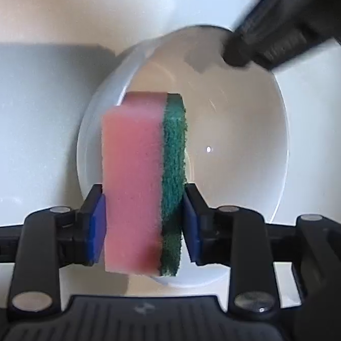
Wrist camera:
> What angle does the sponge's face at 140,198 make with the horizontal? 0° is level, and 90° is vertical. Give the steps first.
Normal (right, down, forward): (-0.05, 0.27, -0.96)
Up: (0.63, 0.14, -0.77)
Result: 42°
